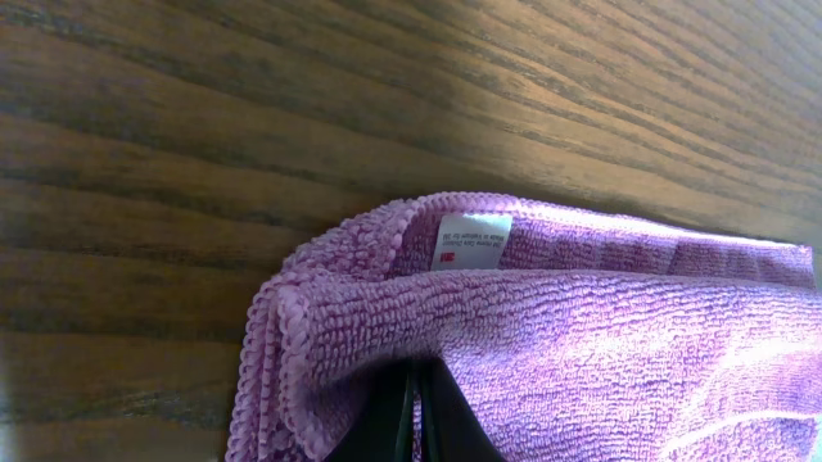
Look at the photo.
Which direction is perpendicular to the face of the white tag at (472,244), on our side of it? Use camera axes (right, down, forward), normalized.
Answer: x=0.46, y=0.29, z=-0.84
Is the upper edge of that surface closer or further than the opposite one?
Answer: closer
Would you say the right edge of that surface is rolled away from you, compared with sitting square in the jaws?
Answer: yes
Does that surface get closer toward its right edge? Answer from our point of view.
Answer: no
